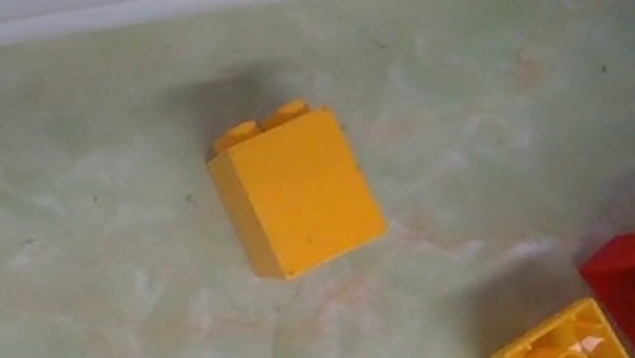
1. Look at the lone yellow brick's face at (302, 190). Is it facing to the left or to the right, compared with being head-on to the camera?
Right.
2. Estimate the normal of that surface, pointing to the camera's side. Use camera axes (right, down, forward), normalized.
(0.30, -0.11, -0.95)
